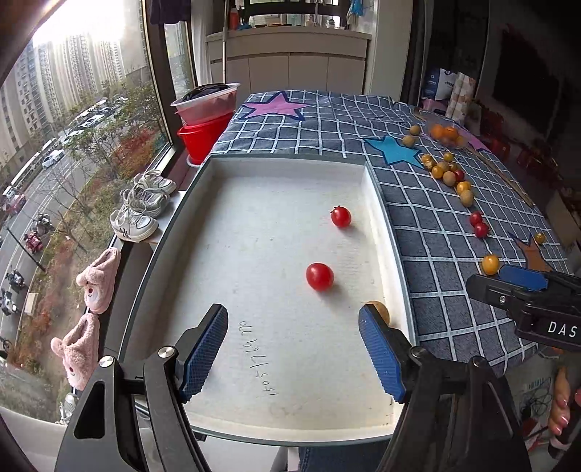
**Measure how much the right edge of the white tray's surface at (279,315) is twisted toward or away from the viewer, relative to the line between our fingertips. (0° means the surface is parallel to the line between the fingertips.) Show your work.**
Normal (right, down, forward): [0.01, -0.65, -0.76]
Line between the fingertips: [1.00, 0.01, 0.00]
Result: 0 degrees.

